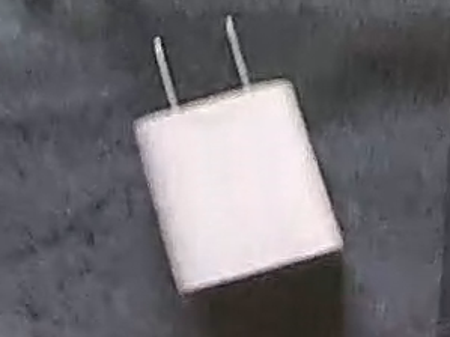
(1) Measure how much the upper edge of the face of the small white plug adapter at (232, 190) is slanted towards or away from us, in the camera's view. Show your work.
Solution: Normal (right, down, forward): [-0.05, -0.15, -0.99]
Result: 7° away
